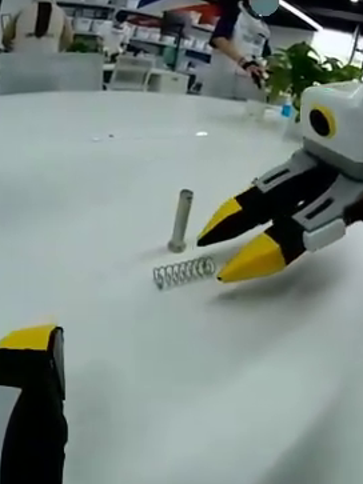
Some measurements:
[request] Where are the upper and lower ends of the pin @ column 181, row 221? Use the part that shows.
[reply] column 187, row 189 and column 175, row 252
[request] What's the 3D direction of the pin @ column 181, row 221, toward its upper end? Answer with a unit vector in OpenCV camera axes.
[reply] (0.15, -0.79, -0.59)
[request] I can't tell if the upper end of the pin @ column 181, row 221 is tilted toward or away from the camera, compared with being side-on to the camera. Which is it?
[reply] Toward the camera
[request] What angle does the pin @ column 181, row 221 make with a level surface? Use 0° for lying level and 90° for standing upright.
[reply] 89 deg
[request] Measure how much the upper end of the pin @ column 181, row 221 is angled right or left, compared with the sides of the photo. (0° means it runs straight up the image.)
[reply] Right by 10 deg
